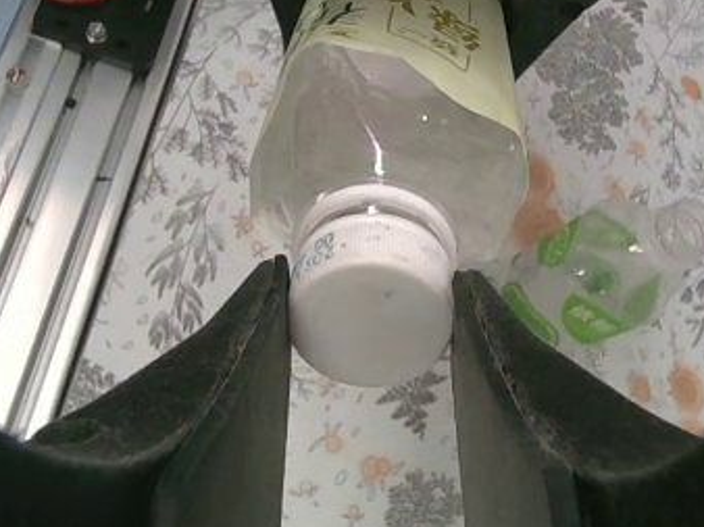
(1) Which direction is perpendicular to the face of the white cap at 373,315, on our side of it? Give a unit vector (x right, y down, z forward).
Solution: (-0.02, 0.52, -0.85)
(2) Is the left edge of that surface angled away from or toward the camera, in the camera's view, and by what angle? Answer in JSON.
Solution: {"direction": "none", "degrees": 0}
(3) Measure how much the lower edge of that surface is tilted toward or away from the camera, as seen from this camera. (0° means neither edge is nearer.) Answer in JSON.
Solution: {"direction": "away", "degrees": 35}
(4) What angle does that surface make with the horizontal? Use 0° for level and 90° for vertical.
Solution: 54°
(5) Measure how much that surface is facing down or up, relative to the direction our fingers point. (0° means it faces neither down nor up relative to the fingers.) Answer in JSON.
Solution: {"direction": "up", "degrees": 24}
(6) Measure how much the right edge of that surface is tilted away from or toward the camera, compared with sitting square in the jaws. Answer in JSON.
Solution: {"direction": "away", "degrees": 1}
